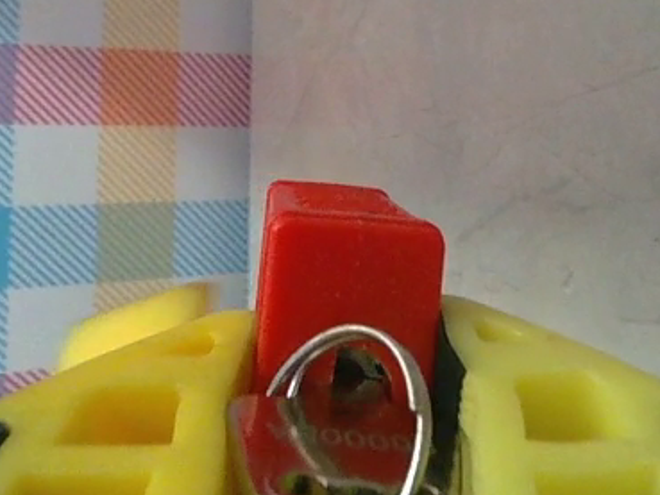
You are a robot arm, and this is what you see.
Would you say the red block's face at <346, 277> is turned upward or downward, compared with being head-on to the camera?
down

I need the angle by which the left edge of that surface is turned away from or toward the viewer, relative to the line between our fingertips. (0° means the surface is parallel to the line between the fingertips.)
toward by 2°

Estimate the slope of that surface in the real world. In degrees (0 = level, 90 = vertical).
68°

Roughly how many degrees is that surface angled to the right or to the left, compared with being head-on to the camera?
right by 3°

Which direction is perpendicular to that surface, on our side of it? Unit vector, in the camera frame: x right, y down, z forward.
x=0.03, y=0.19, z=-0.98

